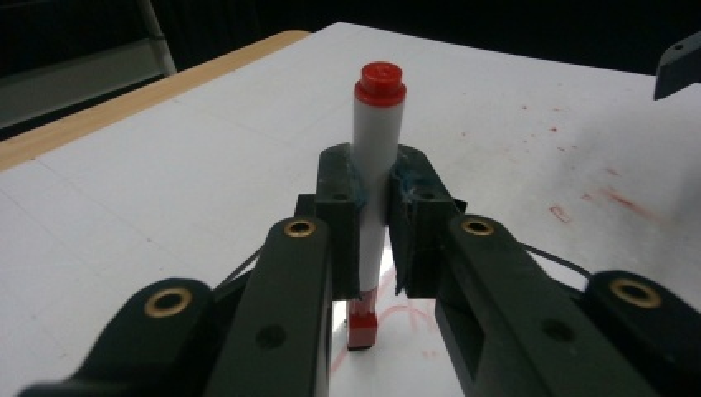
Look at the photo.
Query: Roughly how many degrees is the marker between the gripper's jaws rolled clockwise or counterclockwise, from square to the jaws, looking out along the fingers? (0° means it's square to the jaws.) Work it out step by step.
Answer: Ends: lower <363, 349>; upper <382, 61>
Axis, upper to lower (right, down, forward): x=-0.02, y=0.85, z=0.53
Fingers: x=0.00, y=-0.30, z=0.95
Result: 1° CW
